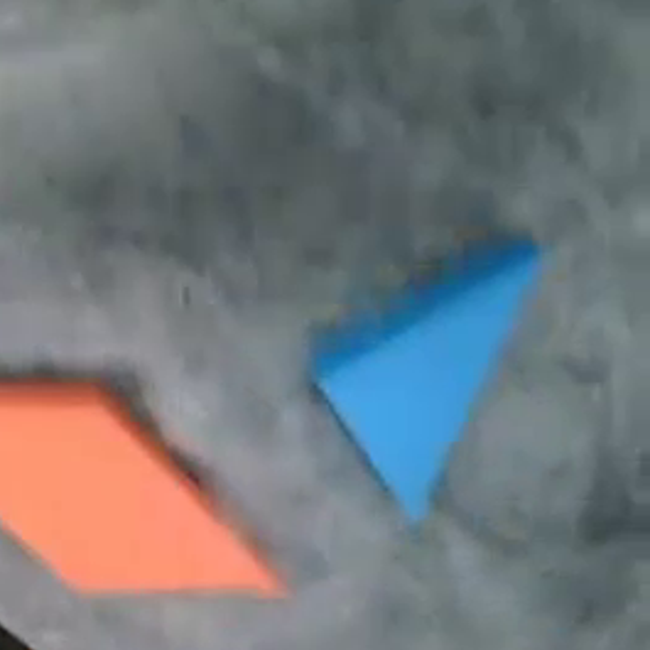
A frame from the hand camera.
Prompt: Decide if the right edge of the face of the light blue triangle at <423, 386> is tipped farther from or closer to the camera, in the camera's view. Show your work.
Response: Normal (right, down, forward): [0.32, 0.44, -0.84]
Result: Farther

